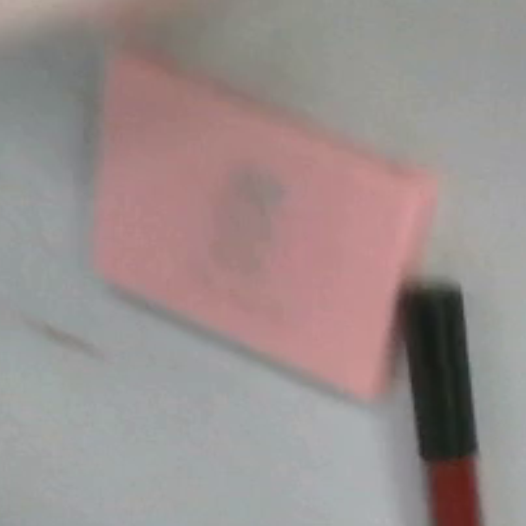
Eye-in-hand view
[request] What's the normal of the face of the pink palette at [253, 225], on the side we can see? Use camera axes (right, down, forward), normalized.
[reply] (-0.53, 0.25, -0.81)
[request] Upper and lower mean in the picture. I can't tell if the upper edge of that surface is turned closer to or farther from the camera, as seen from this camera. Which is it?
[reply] closer to the camera
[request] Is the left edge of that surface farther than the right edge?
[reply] yep
